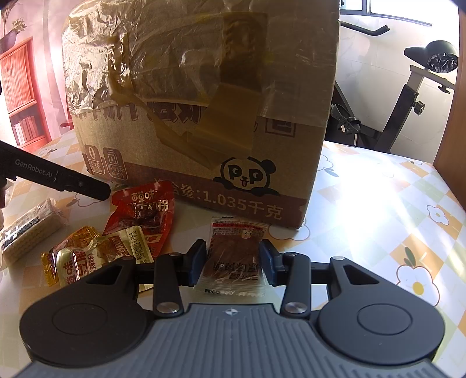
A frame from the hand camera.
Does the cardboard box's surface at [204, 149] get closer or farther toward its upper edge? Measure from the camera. closer
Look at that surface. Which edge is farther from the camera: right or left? left
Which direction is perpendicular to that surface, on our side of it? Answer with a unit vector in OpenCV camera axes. [-0.34, 0.56, -0.76]
